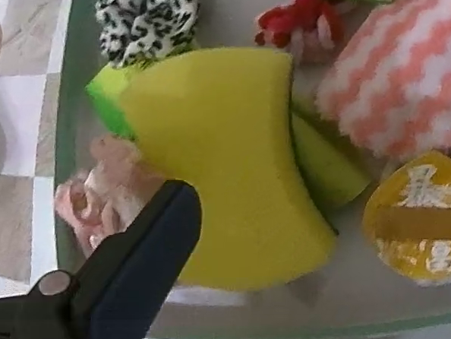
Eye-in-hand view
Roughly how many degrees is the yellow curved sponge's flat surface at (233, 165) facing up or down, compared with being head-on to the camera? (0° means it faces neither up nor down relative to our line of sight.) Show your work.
Normal (right, down, forward): [-0.36, 0.17, -0.92]
Result: 10 deg down.

